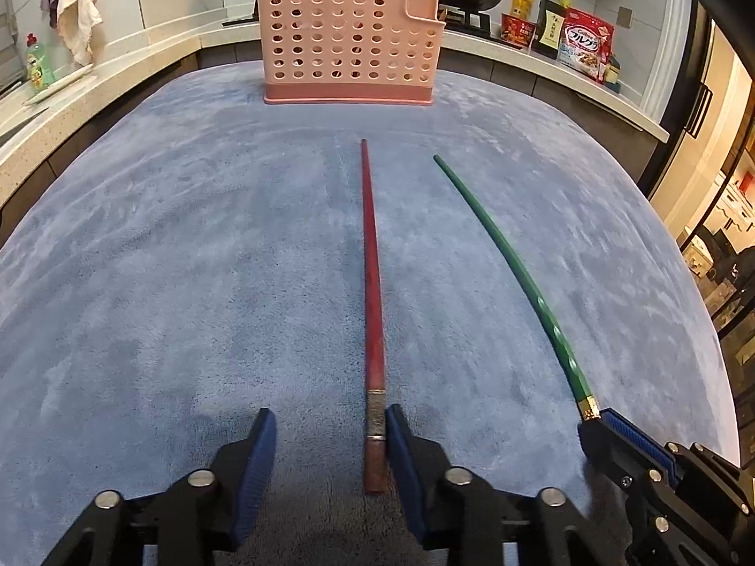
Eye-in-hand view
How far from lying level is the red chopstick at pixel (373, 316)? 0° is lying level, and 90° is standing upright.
0°

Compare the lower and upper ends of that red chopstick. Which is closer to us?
Lower

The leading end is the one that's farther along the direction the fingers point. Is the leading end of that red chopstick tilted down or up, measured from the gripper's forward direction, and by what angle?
44° up

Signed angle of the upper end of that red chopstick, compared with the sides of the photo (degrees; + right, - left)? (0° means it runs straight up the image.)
-2

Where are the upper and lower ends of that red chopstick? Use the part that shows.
(363, 139) and (374, 493)

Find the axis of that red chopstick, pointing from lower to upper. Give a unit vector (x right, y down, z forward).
[-0.04, -0.78, 0.63]

